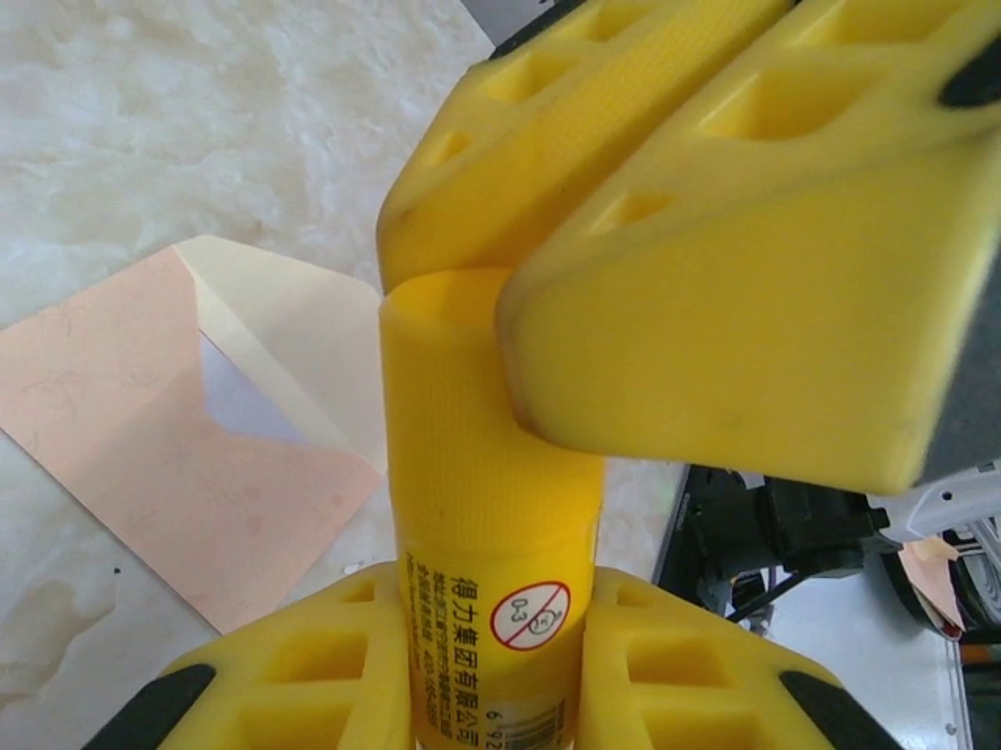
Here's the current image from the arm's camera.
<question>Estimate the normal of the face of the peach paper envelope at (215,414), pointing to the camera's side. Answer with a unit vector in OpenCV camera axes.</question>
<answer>[0.66, -0.37, -0.66]</answer>
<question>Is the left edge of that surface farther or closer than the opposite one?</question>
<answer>Closer.</answer>
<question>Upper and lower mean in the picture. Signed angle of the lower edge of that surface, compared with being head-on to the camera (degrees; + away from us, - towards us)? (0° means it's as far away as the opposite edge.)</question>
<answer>-20</answer>
